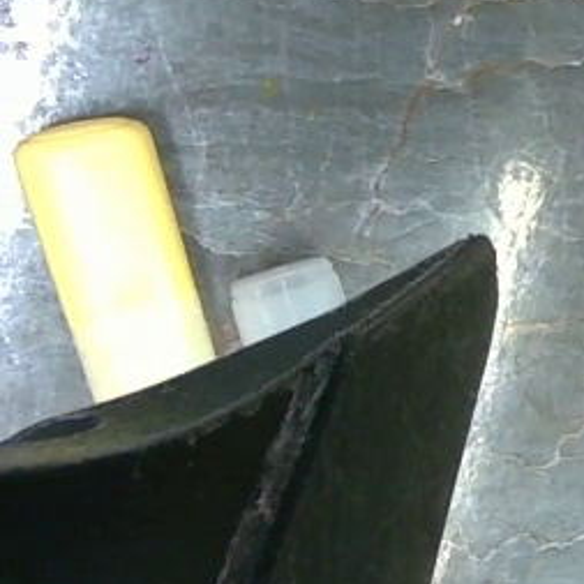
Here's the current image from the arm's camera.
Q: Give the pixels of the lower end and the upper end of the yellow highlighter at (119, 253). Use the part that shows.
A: (156, 384) and (82, 121)
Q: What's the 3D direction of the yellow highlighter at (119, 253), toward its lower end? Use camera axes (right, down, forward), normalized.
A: x=0.22, y=0.92, z=0.33
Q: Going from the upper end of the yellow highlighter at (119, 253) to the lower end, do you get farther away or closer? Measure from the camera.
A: Farther away.
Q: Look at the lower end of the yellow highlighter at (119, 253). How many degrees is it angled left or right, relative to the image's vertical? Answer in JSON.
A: {"direction": "right", "degrees": 16}
